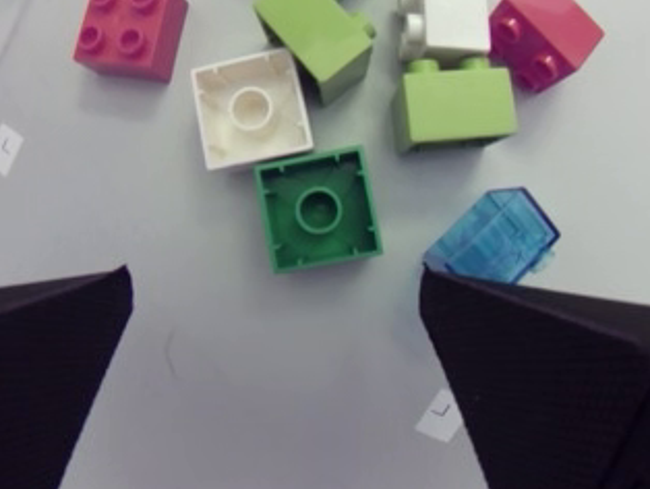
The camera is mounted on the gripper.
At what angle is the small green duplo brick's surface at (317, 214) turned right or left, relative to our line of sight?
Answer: Left by 2 degrees
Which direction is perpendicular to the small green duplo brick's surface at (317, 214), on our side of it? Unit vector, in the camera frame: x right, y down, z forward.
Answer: x=-0.02, y=0.07, z=-1.00
